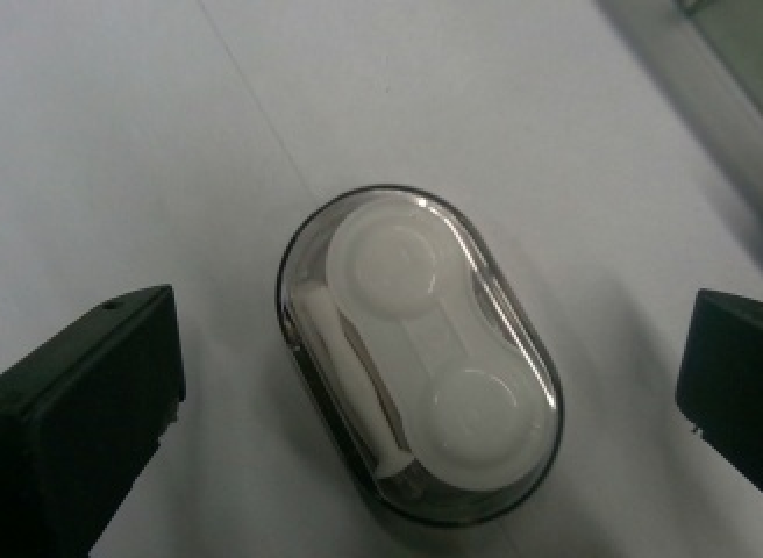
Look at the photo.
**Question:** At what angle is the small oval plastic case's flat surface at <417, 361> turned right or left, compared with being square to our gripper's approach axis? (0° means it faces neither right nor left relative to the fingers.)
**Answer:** Left by 7°.

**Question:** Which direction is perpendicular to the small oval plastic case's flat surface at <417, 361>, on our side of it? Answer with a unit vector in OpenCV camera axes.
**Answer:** (-0.10, -0.11, -0.99)

